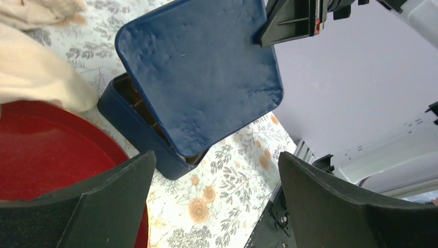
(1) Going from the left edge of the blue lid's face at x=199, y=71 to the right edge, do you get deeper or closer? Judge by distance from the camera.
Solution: deeper
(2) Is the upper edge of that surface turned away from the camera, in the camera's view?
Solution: no
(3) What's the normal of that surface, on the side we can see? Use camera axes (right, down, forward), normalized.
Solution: (0.37, 0.35, -0.86)
